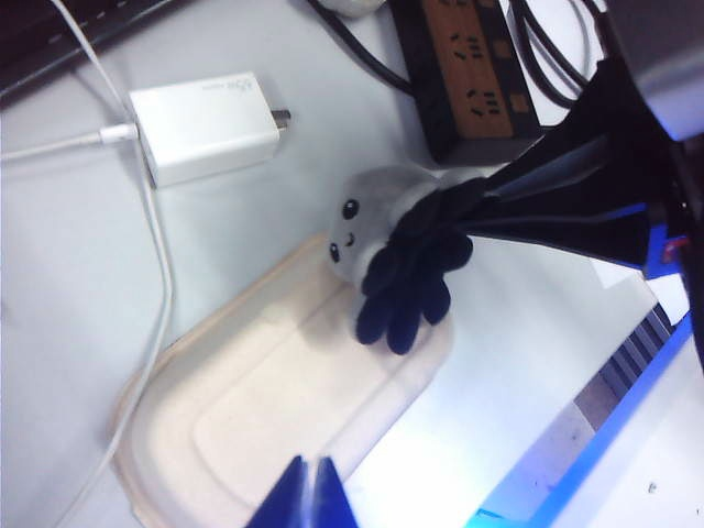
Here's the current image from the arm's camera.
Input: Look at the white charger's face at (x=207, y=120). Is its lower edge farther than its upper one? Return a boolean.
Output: False
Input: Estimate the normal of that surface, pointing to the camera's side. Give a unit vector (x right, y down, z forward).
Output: x=0.35, y=-0.24, z=-0.91
